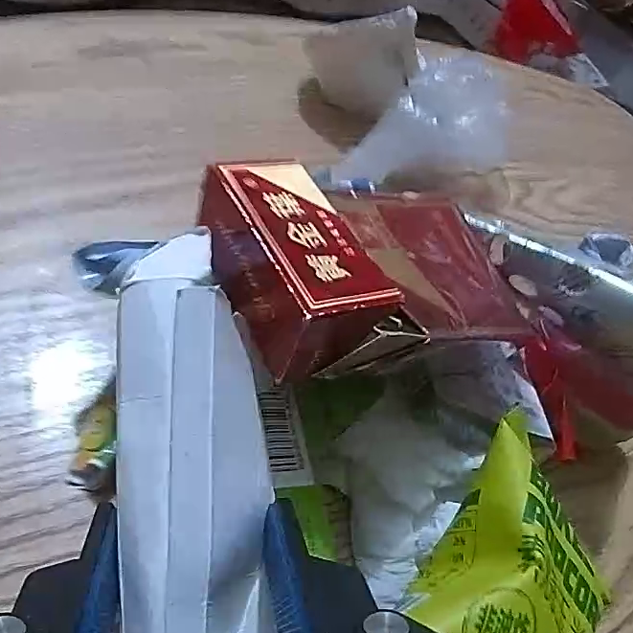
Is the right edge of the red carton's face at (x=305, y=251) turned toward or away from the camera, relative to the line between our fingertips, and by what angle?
Away by 10 degrees
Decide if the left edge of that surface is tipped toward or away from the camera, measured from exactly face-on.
Toward
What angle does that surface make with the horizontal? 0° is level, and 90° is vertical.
4 degrees
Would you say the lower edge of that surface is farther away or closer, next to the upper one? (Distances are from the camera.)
Closer
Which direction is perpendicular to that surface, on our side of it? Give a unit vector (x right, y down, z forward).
(0.34, -0.66, -0.66)
